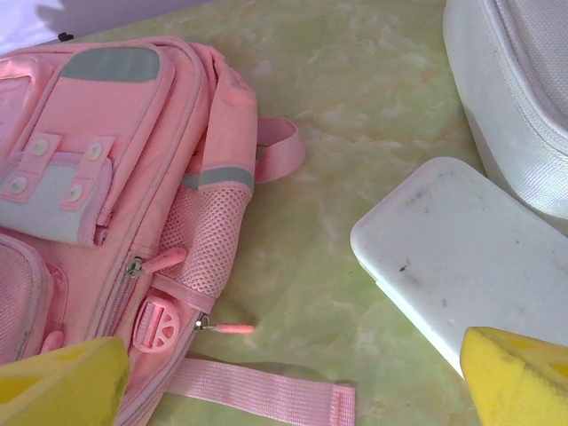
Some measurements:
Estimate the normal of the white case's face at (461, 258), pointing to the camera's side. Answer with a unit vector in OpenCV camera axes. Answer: x=-0.30, y=-0.36, z=-0.88
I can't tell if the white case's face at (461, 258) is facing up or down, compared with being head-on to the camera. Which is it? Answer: up
